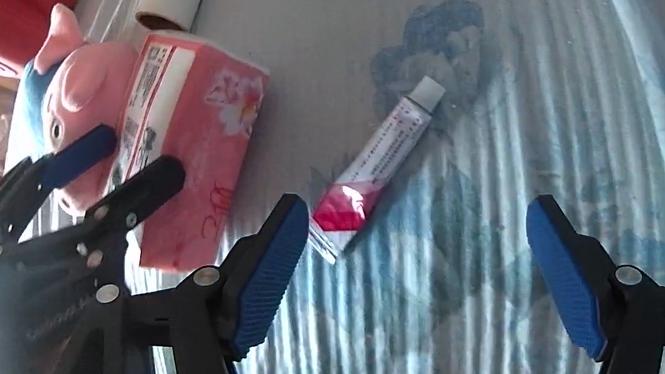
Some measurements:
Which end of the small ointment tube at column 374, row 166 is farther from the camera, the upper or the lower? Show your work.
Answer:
Ends: lower column 312, row 251; upper column 435, row 81
Axis, upper to lower (right, down, forward): x=-0.56, y=0.78, z=0.26
Result: lower
